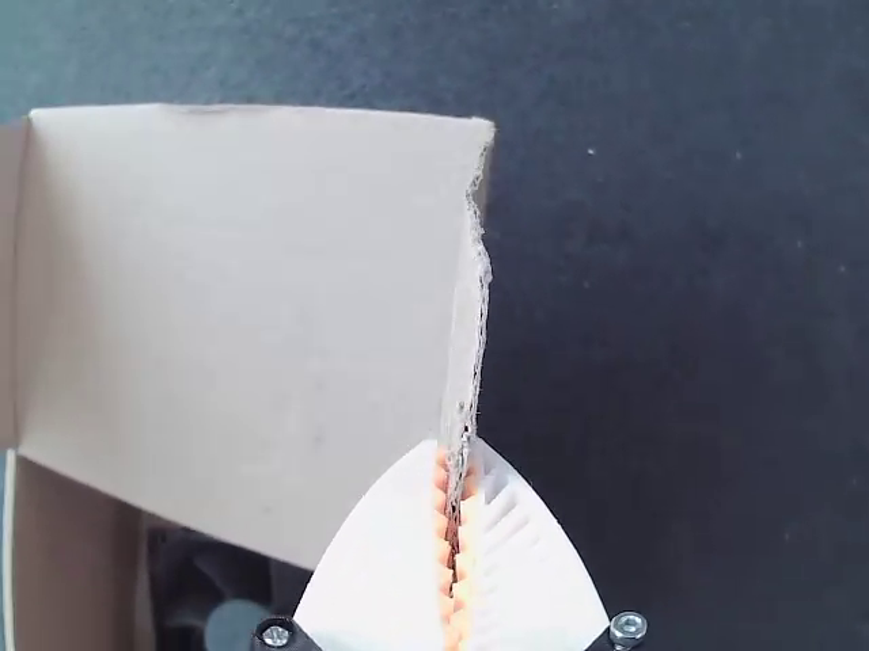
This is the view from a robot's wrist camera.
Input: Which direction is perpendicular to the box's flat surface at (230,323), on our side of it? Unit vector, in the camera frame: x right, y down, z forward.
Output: [-0.31, 0.14, -0.94]
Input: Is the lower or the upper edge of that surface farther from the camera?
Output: lower
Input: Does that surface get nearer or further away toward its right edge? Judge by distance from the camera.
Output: nearer
